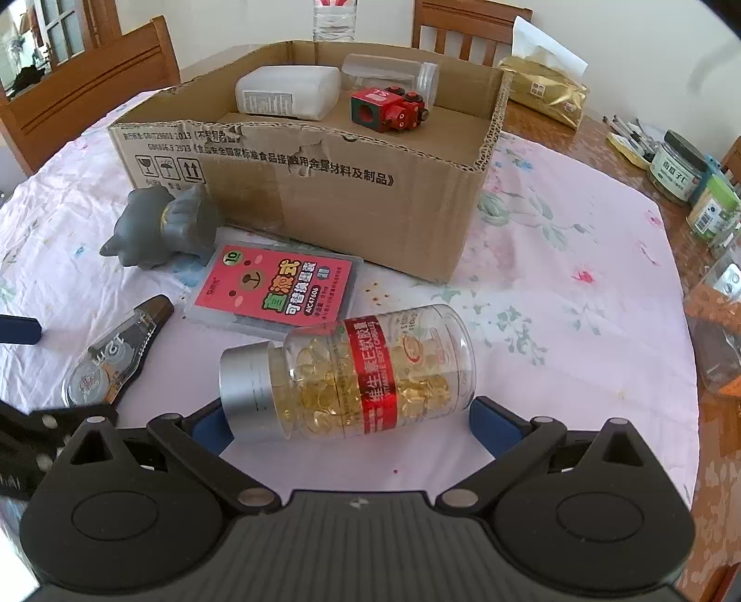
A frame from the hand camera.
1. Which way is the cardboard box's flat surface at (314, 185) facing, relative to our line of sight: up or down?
Down
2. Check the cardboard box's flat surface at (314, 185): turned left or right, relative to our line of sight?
Left
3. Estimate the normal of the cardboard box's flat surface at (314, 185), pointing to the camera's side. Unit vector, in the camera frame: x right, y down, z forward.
[-0.36, 0.75, -0.56]
